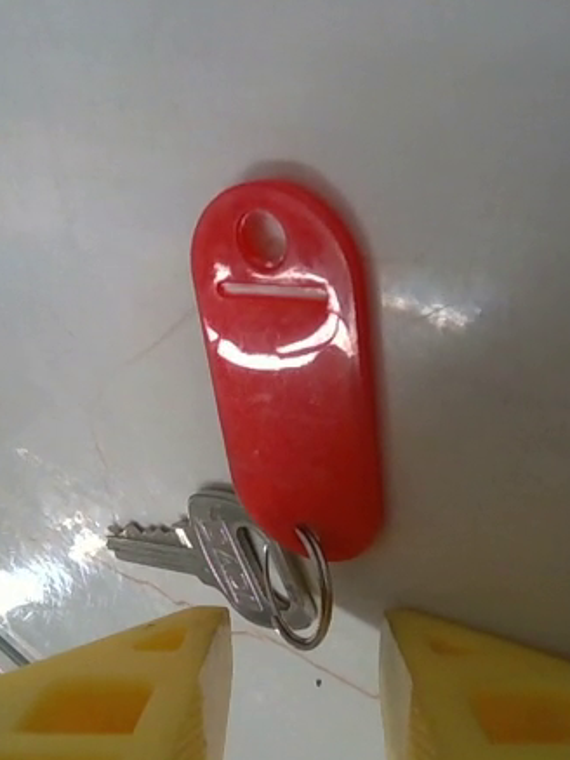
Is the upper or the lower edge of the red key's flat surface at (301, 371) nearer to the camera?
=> The upper edge
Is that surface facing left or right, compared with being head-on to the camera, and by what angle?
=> 35° left
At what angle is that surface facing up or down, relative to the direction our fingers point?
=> 3° down
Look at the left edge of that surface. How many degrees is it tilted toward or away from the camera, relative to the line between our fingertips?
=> 31° away from the camera
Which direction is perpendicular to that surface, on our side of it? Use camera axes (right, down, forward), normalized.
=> [-0.54, 0.40, -0.74]
